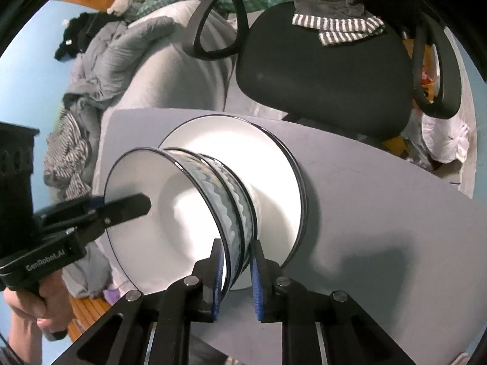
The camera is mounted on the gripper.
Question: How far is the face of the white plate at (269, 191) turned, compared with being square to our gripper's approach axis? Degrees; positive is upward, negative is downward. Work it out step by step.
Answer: Normal (right, down, forward): [-0.34, -0.02, -0.94]
Fingers: [-0.05, -0.17, 0.98]
Result: 11

